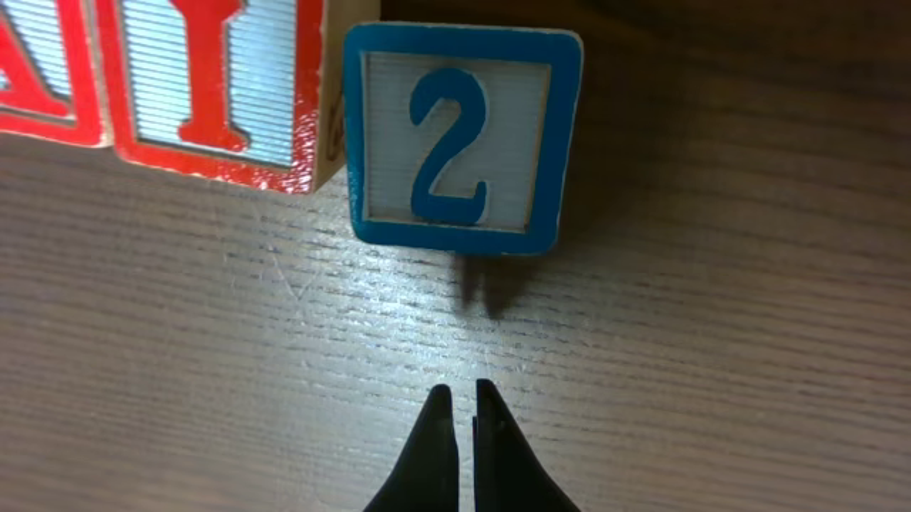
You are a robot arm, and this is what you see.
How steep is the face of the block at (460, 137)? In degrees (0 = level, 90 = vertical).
2°.

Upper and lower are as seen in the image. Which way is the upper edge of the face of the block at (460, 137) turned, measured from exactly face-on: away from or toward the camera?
Toward the camera.

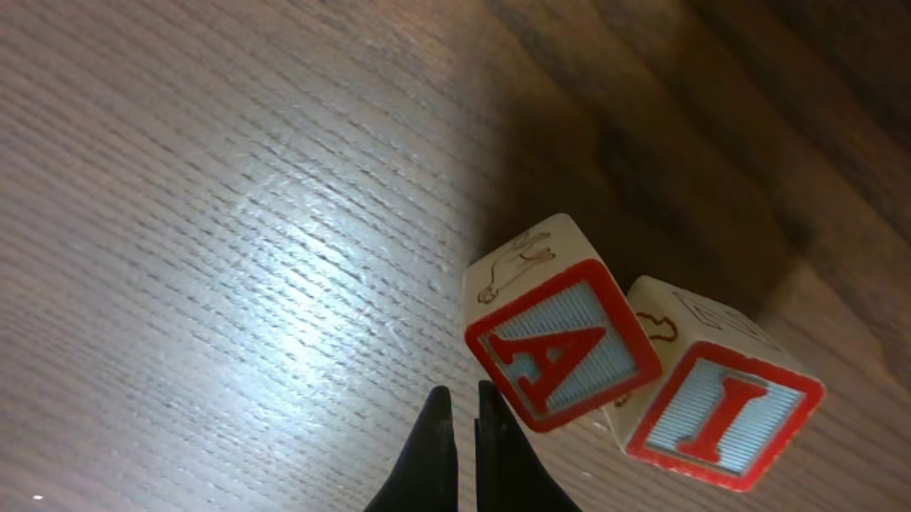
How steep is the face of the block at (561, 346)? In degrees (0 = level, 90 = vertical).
7°.

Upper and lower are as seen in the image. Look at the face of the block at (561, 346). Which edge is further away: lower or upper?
The lower edge.

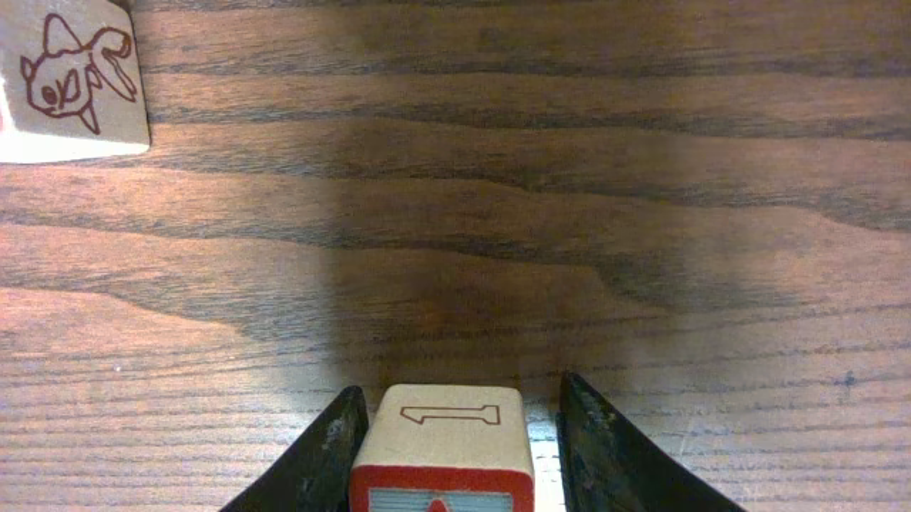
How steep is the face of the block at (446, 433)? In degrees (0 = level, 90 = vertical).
84°.

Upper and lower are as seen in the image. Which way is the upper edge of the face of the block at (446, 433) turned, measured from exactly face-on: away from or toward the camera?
Away from the camera.

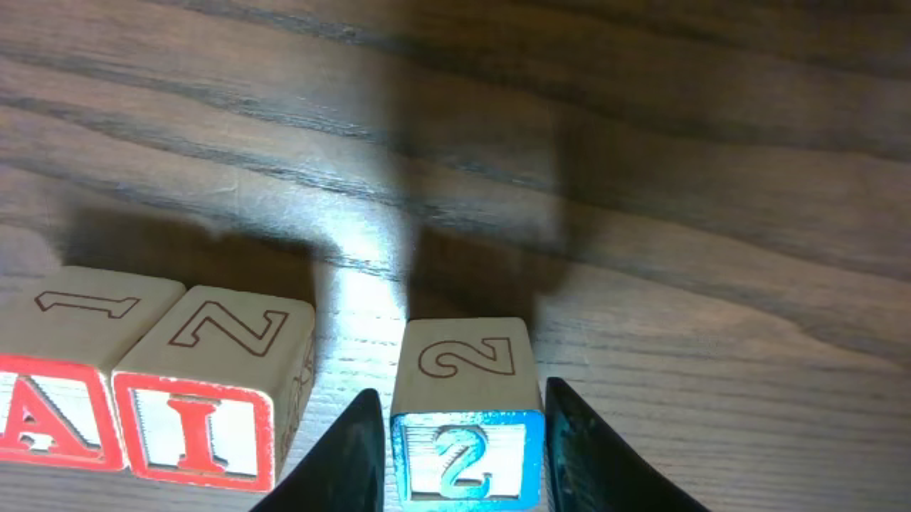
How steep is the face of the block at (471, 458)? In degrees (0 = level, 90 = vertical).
6°.

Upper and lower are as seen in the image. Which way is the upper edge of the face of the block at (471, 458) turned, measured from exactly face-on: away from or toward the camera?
Toward the camera.

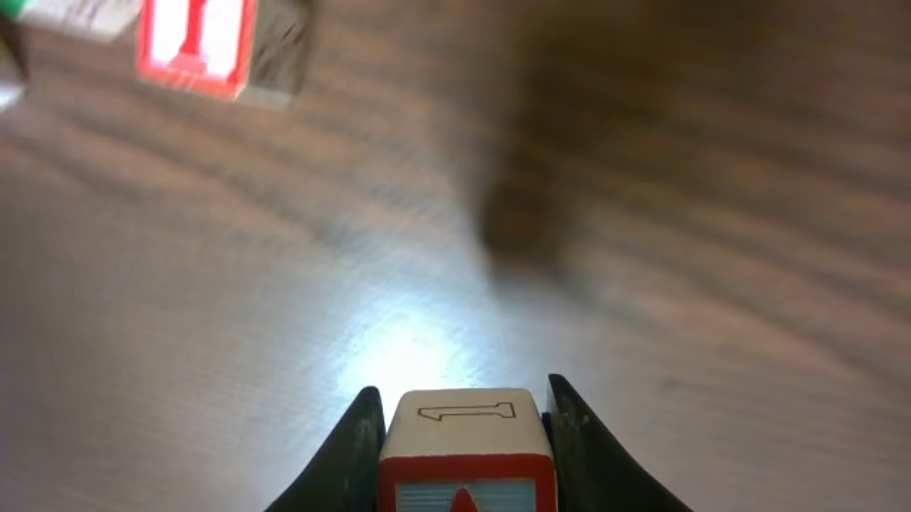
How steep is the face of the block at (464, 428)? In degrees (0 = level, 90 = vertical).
85°.

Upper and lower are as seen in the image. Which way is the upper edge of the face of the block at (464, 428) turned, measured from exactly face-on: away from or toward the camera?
Away from the camera.

